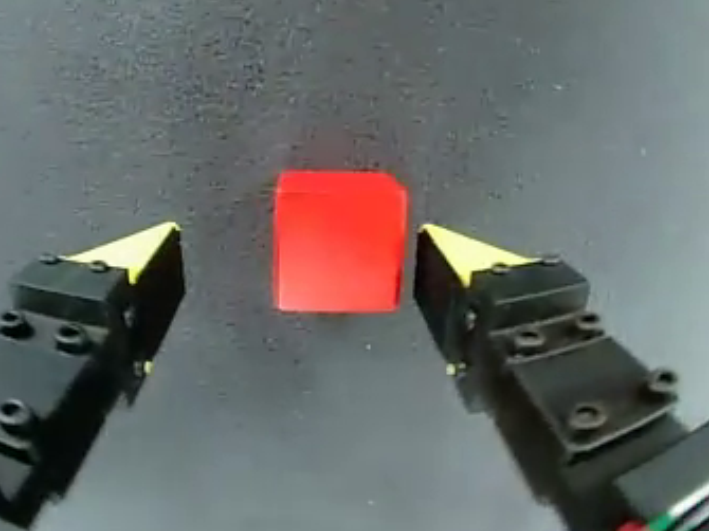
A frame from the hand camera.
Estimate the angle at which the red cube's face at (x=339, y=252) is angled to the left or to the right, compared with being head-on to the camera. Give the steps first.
Normal (right, down, forward): x=0.08, y=0.32, z=-0.94
Result: Right by 3 degrees
